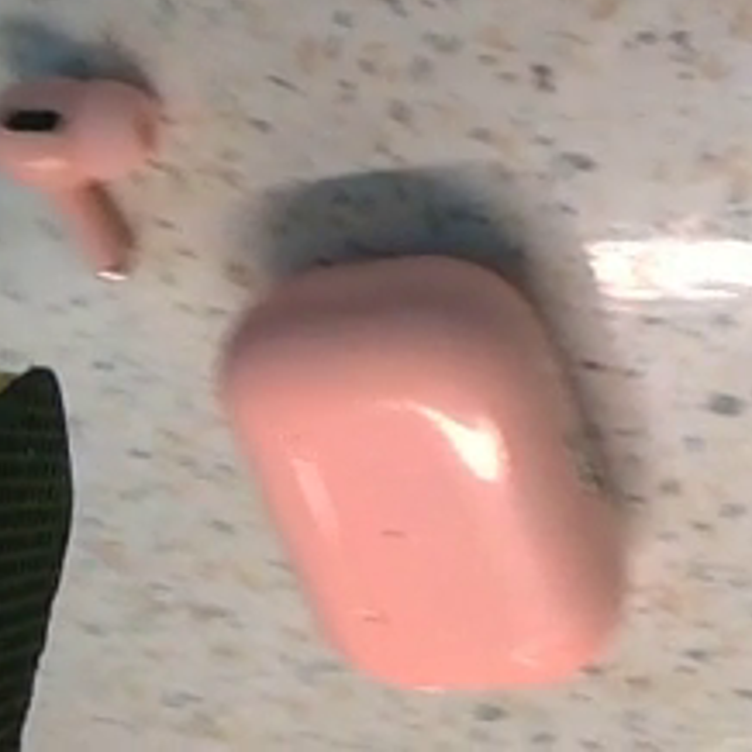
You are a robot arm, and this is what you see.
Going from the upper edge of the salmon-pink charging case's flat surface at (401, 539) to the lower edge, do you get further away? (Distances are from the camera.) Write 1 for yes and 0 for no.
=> 1
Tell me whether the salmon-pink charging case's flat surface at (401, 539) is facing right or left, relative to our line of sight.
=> left
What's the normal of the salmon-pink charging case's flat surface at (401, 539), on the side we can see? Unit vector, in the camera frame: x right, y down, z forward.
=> (-0.34, 0.56, -0.75)
